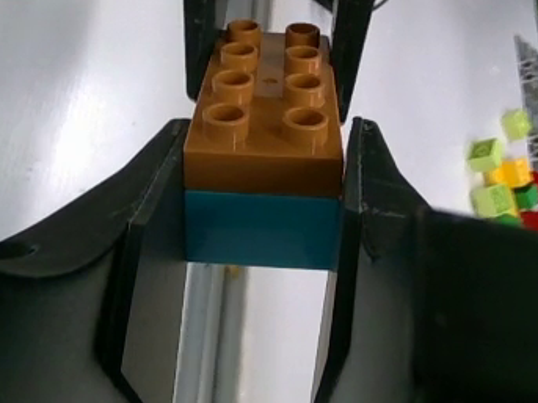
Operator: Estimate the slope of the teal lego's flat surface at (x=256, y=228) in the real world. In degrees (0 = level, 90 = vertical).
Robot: 62°
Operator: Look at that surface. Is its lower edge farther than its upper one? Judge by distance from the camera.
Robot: Yes
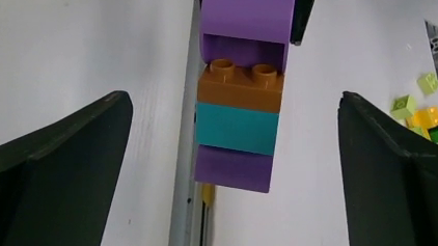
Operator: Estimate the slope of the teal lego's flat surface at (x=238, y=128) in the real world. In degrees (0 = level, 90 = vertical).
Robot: 63°
